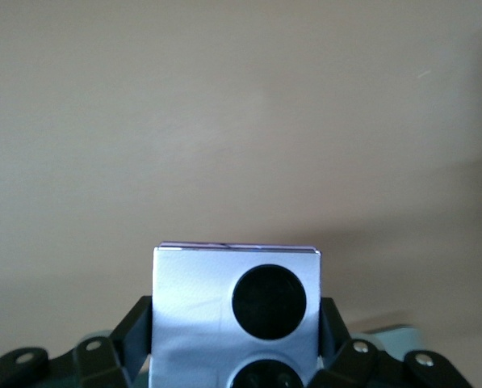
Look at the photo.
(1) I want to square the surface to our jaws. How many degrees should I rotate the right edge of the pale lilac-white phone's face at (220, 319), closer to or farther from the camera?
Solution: Turn it 5° farther from the camera.
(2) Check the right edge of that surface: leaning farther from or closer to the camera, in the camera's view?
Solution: Closer.
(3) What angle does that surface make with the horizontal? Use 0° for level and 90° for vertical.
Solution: 8°.
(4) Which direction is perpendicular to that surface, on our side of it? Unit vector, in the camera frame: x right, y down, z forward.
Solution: x=-0.13, y=-0.07, z=-0.99
